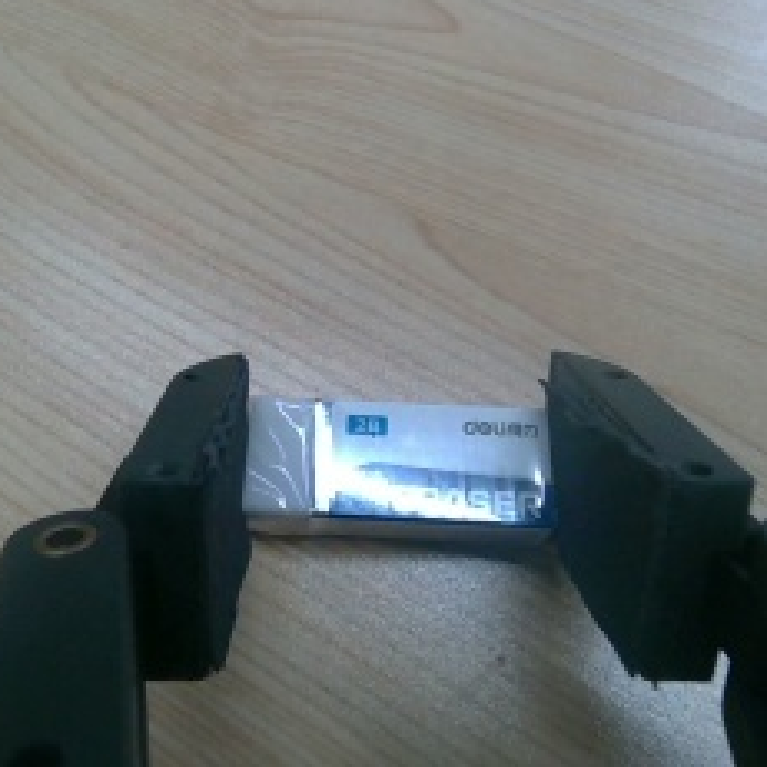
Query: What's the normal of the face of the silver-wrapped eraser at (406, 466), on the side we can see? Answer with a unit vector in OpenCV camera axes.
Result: x=0.01, y=-0.30, z=-0.95
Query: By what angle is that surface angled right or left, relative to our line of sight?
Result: Right by 2°
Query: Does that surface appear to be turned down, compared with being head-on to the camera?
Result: No
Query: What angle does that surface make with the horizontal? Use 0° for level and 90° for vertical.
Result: 6°
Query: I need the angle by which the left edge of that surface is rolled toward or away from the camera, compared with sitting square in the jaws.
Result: Away by 4°
